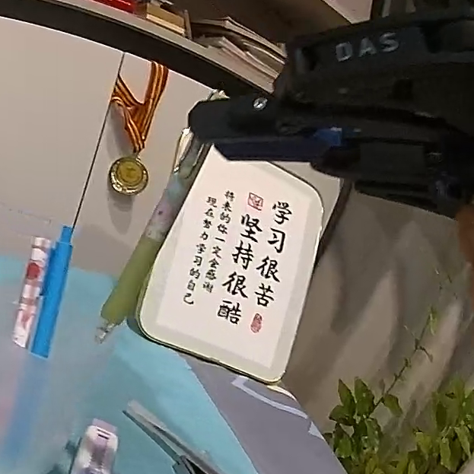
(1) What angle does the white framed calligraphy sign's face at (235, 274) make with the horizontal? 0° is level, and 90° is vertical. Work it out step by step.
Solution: Normal (right, down, forward): x=0.45, y=-0.12, z=-0.88
Up: x=0.43, y=-0.89, z=-0.14
Result: 65°
